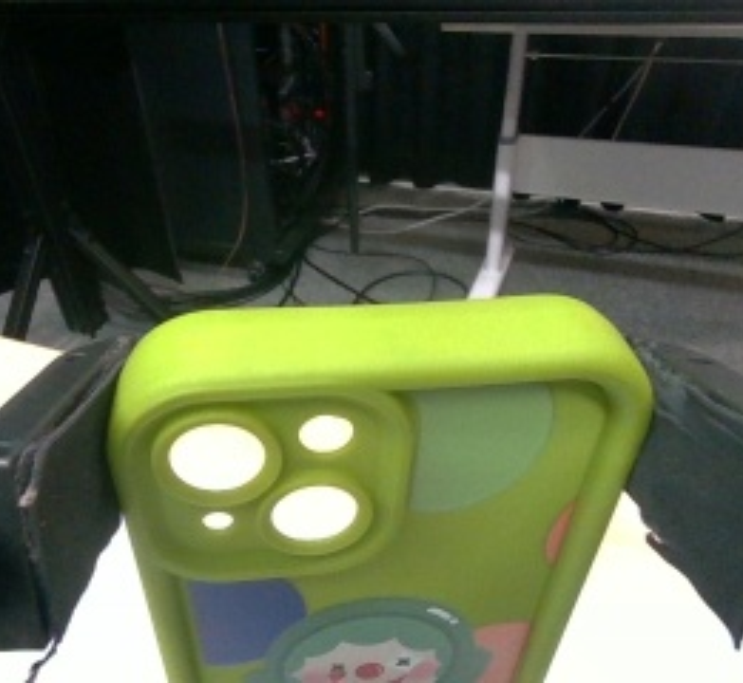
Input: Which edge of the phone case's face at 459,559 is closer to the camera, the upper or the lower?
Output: The upper edge.
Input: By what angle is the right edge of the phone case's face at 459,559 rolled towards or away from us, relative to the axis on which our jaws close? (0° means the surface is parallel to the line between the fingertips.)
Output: 5 degrees away from us.
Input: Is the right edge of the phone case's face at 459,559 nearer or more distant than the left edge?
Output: More distant.
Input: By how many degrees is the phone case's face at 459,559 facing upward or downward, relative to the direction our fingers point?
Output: 12 degrees downward.
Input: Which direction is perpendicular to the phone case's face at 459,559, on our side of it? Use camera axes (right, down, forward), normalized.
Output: x=0.18, y=0.49, z=-0.85
